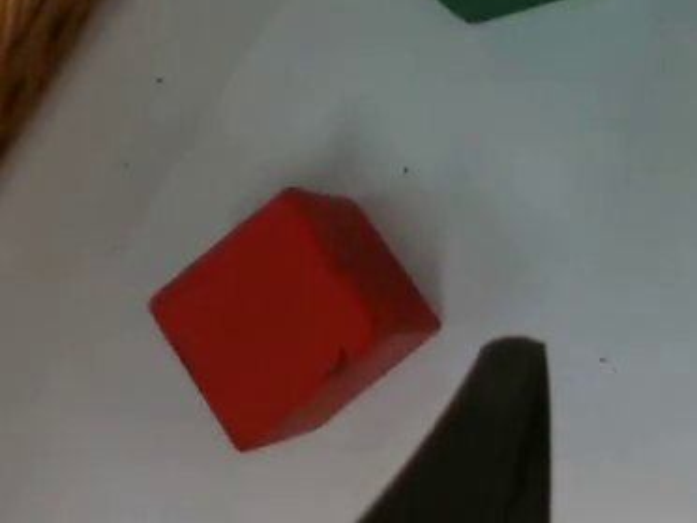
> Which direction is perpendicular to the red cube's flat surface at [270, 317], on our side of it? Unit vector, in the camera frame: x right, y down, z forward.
(-0.37, -0.02, -0.93)
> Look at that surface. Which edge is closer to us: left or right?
right
